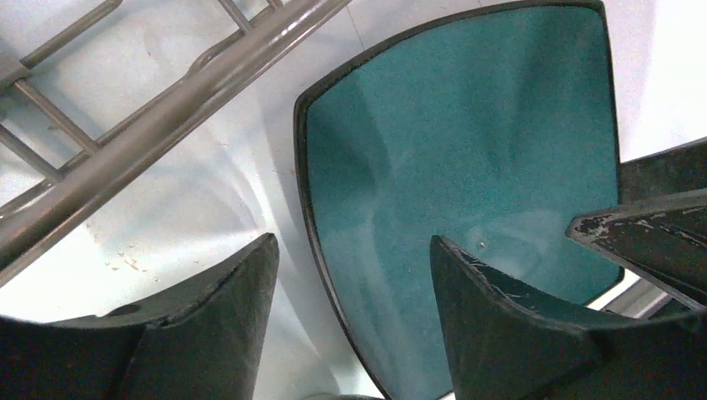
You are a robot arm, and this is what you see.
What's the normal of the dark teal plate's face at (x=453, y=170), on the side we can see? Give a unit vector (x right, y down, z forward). x=0.35, y=0.20, z=-0.91
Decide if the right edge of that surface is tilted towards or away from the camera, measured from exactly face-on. Away.
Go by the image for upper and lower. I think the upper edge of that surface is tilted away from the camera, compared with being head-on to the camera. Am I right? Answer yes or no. No.
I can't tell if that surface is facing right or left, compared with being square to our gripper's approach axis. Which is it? Right.
